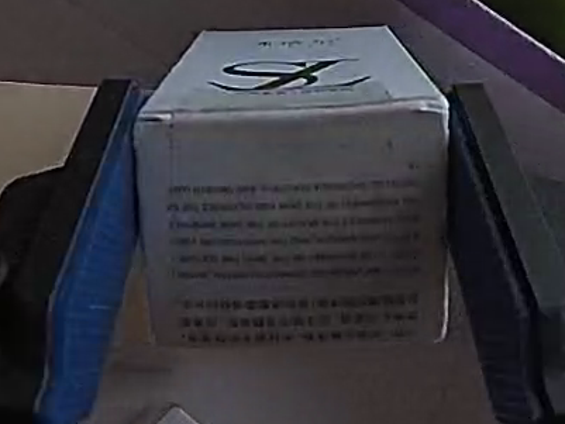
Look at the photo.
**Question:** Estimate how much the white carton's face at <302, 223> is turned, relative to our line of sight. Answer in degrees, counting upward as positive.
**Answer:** -24

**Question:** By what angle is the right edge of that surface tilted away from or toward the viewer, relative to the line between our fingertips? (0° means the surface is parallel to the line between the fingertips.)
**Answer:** 2° toward the viewer

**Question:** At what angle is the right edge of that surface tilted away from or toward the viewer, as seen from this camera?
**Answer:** 0°

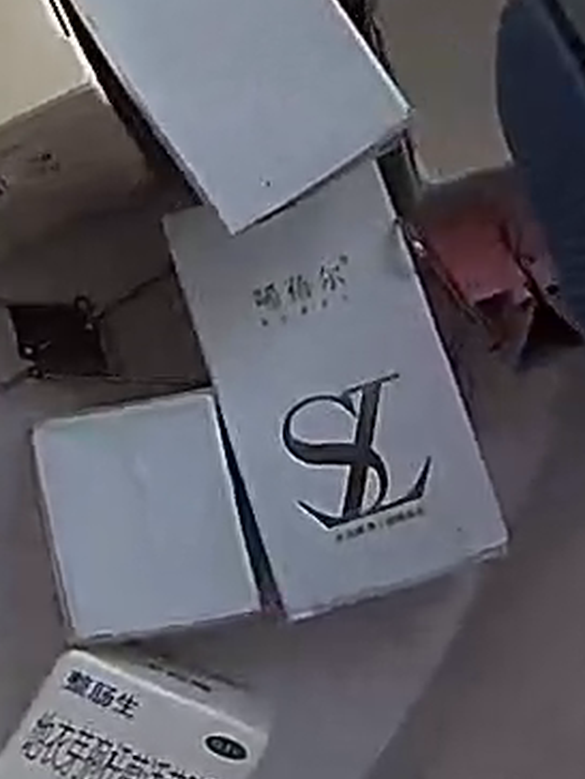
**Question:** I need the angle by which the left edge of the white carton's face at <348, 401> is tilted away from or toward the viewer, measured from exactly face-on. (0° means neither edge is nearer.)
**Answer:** 3° toward the viewer

